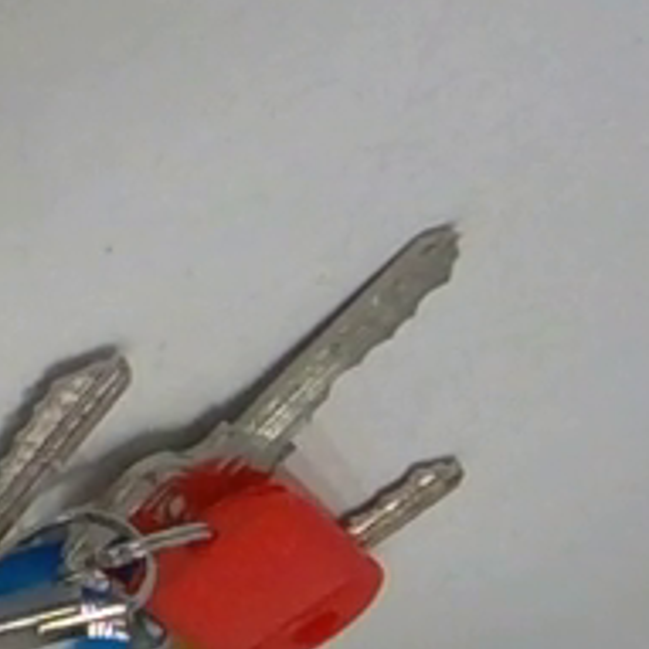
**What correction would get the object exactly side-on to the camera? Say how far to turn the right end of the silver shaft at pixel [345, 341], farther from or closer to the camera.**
Turn it farther from the camera by 8°.

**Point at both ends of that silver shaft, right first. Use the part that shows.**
[457, 230] and [241, 445]

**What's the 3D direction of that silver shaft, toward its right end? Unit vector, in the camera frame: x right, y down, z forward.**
(0.63, -0.76, -0.14)

